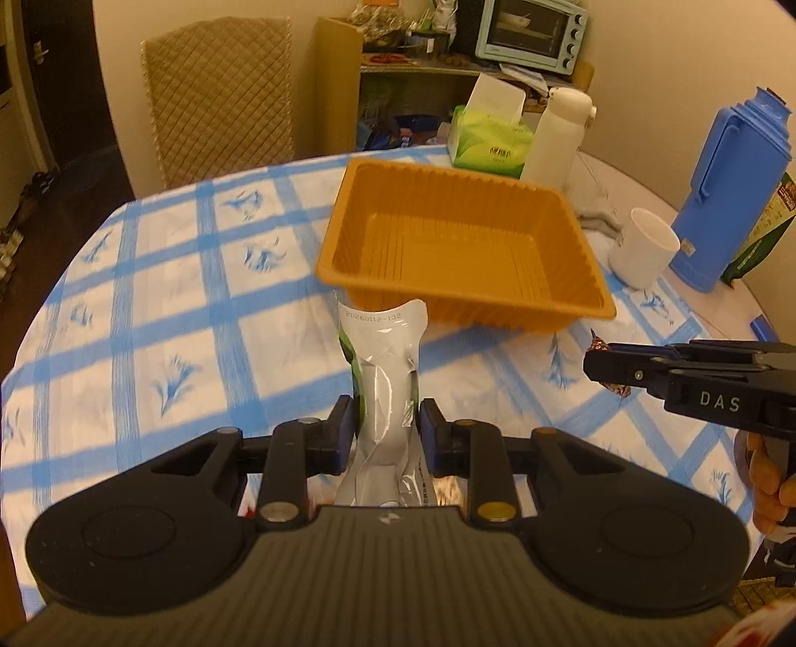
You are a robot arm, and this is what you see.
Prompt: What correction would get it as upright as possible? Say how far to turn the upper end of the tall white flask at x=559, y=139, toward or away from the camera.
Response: 0 degrees.

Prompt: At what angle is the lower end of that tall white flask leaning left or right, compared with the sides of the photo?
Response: 21 degrees left.

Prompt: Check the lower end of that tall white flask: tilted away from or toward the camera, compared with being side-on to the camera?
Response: Away from the camera.

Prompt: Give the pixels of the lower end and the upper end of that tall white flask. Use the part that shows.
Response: x=539, y=189 and x=577, y=89

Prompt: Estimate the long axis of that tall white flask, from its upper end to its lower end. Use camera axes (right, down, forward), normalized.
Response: (-0.14, 0.60, 0.79)

